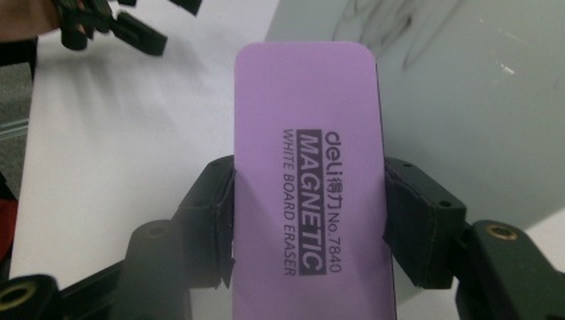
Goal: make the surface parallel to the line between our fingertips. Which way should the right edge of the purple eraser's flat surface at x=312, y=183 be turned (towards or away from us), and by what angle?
Turn it away from us by 3°.
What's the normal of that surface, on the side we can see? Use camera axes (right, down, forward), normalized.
(-0.04, -0.11, -0.99)
